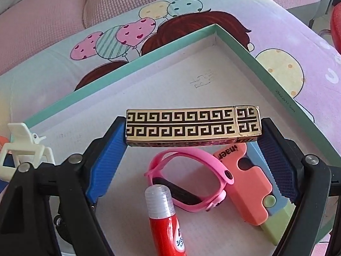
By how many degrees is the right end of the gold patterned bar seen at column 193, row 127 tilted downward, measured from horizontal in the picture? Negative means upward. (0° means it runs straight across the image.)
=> -2
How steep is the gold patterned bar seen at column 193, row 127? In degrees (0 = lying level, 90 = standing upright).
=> 6°
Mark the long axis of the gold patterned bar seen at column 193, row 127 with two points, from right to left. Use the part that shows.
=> column 261, row 123 and column 125, row 127
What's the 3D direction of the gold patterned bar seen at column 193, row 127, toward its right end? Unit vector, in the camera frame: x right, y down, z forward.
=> x=0.99, y=-0.01, z=-0.11
